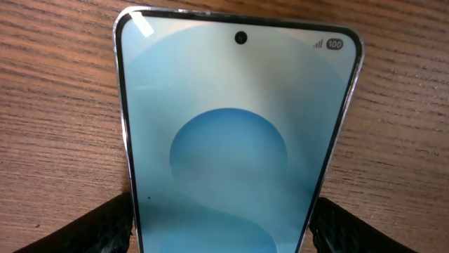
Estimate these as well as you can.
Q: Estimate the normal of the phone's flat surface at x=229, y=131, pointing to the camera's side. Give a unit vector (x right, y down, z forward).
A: (0.03, 0.38, -0.92)
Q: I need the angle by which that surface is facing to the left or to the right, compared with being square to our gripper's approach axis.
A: to the right by 2°
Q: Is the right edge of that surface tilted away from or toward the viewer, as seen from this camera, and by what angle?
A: away from the viewer by 3°
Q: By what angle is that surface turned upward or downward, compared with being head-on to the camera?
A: downward by 24°
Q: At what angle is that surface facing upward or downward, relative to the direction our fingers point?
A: upward by 4°
